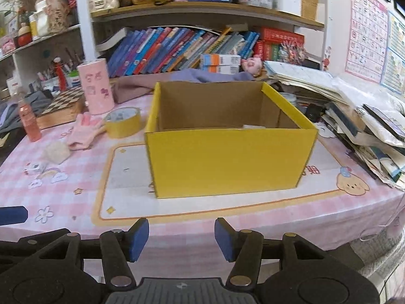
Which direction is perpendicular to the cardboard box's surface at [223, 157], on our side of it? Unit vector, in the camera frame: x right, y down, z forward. [0.12, 0.59, -0.79]
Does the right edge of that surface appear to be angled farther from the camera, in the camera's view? Yes
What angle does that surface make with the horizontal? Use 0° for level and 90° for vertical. 90 degrees
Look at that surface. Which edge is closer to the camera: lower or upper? Upper
